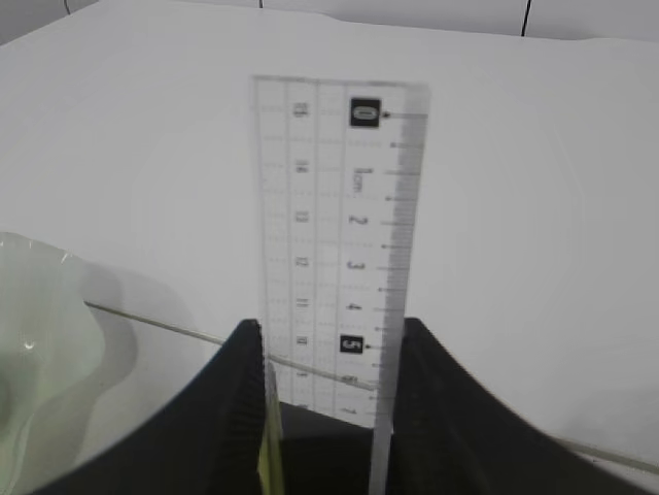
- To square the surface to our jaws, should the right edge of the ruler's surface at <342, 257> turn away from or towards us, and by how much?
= Turn it away from us by 10°.
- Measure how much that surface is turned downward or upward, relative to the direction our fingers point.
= Down by 5°.
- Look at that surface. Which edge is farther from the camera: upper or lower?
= Lower.
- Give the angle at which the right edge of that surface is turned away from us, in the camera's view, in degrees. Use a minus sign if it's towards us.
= -8
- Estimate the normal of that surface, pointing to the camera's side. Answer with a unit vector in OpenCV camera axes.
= x=-0.14, y=0.52, z=-0.84
